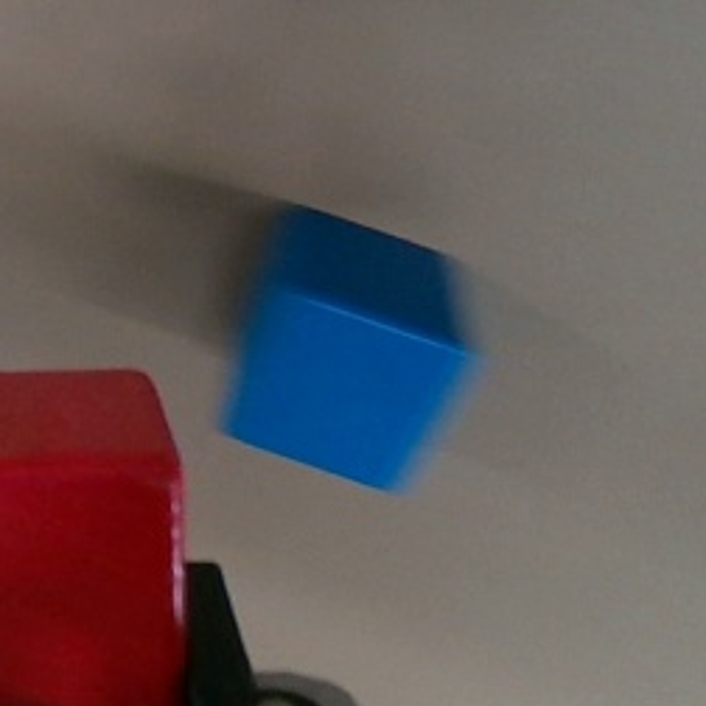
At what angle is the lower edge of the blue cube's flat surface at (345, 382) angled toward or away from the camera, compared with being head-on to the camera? 35° away from the camera
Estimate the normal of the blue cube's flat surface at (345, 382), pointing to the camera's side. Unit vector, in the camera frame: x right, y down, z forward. [0.01, 0.55, -0.84]
